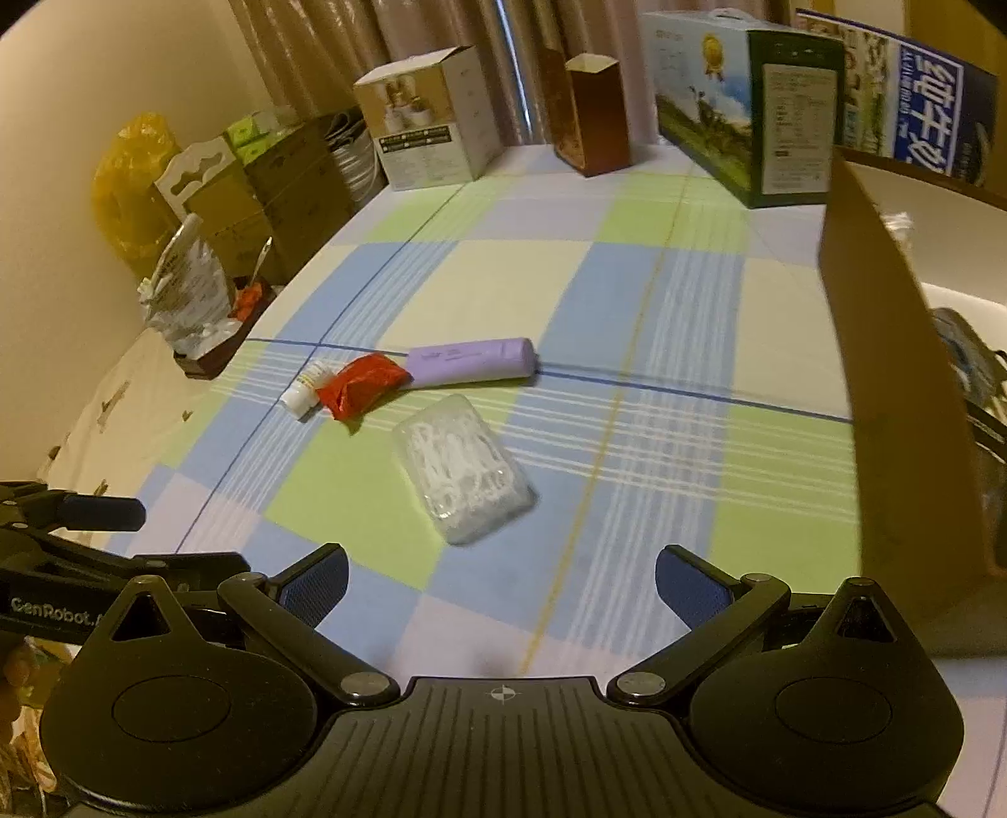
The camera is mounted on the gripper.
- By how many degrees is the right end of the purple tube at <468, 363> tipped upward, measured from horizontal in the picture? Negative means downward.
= 6
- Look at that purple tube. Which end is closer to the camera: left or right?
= the right end
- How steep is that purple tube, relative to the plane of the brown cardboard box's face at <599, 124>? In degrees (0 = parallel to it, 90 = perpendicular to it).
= 32°
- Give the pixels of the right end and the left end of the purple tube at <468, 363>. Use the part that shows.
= <535, 356> and <402, 371>
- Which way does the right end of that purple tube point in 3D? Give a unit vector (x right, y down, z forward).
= (0.90, -0.05, -0.42)
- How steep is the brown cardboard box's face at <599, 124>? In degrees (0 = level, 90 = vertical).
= 90°
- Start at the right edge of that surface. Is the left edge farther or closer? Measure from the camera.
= closer
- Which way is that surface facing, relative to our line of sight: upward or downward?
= downward
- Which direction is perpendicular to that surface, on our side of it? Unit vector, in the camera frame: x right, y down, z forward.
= (0.31, 0.69, -0.65)
